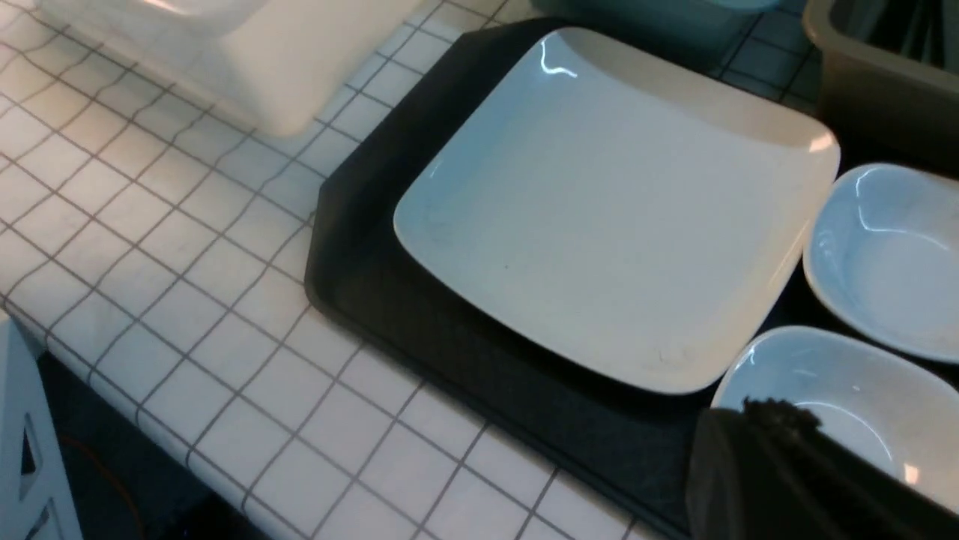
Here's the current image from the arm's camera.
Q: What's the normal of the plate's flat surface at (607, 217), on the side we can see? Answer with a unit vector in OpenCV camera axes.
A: x=-0.09, y=-0.48, z=-0.87
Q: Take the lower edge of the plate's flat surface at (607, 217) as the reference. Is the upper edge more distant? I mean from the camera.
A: Yes.
